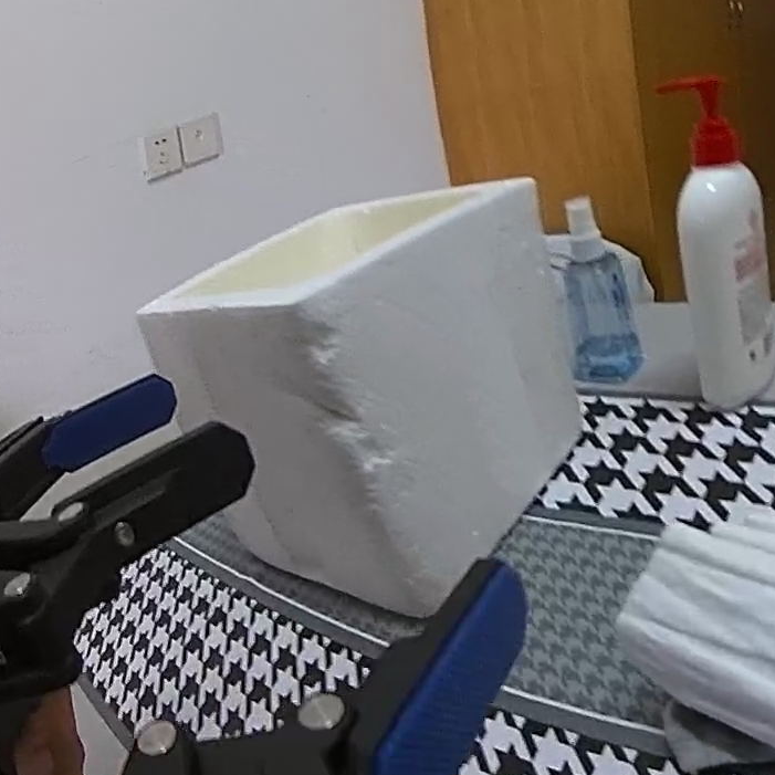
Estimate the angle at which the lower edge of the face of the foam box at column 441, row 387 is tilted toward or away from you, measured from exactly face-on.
Away from me by 4°

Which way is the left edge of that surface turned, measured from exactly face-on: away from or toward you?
Toward me

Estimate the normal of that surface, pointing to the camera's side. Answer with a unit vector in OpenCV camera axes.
[0.69, 0.05, -0.72]

